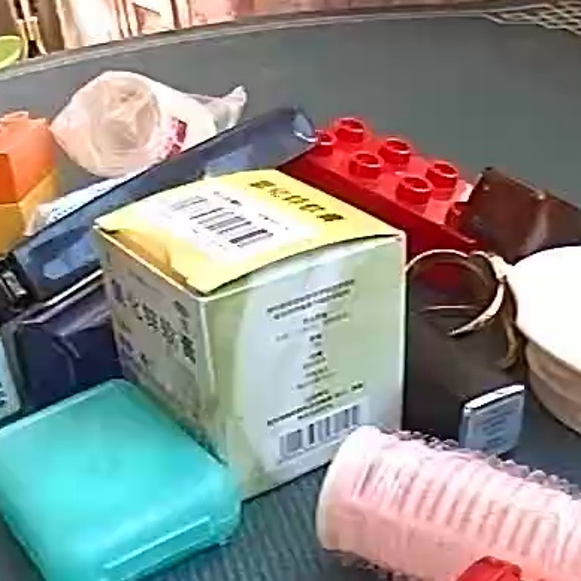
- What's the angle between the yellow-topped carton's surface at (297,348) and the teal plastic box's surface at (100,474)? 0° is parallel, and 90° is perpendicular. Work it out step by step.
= Normal (right, down, forward): x=0.55, y=0.37, z=-0.75
Other normal: x=-0.04, y=-0.85, z=-0.52
Result: 87 degrees
